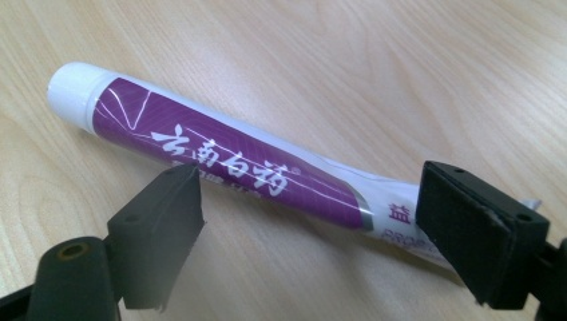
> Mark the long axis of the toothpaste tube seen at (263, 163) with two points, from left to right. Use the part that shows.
(50, 81) and (459, 237)
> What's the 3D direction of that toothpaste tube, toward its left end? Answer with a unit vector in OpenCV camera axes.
x=-0.93, y=-0.36, z=0.02
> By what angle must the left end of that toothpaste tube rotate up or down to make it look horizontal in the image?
Turn it down by 21 degrees
